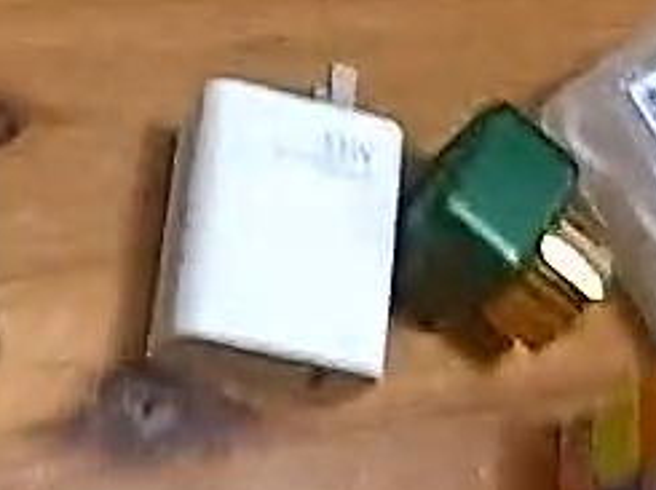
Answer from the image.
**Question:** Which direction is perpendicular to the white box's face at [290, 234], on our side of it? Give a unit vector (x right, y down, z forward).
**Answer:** x=0.35, y=-0.31, z=-0.88

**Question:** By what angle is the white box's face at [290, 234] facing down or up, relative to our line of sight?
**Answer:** up by 20 deg

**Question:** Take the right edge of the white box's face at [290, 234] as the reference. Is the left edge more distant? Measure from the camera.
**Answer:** no

